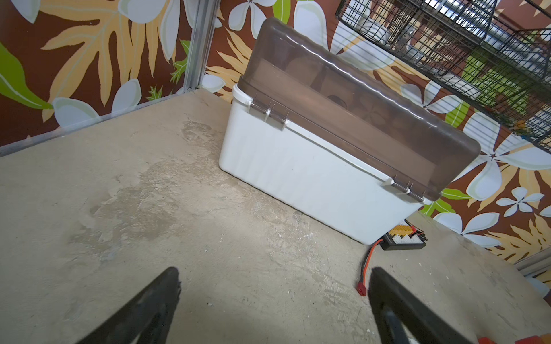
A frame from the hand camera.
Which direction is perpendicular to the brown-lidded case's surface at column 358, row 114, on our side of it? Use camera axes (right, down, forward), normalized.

(-0.16, 0.43, -0.89)

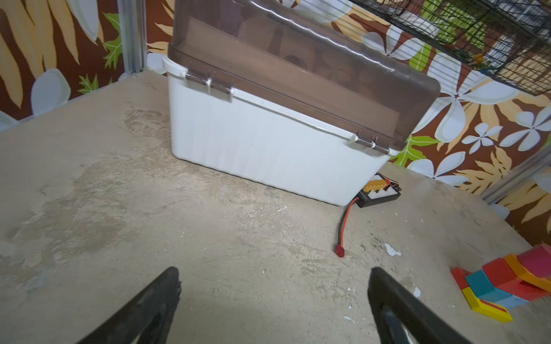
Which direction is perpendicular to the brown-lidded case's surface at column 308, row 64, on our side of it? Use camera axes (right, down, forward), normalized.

(-0.01, 0.54, -0.84)

